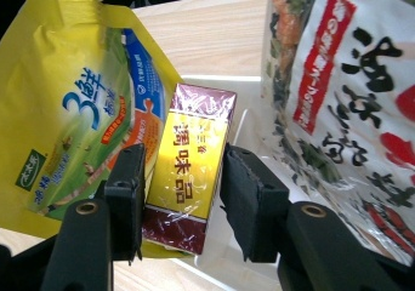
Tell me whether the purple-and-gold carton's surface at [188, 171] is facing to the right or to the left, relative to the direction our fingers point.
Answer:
left
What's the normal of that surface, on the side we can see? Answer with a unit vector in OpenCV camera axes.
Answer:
[-0.02, -0.22, -0.98]
